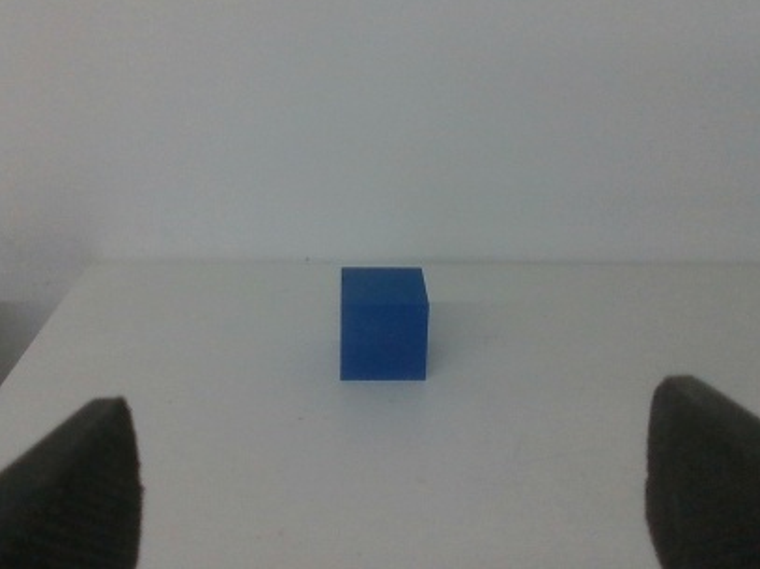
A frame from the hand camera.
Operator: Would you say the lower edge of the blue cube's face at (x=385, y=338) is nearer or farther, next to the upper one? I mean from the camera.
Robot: Farther.
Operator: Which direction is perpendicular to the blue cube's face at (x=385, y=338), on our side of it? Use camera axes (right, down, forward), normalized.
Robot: [-0.01, 0.53, -0.85]
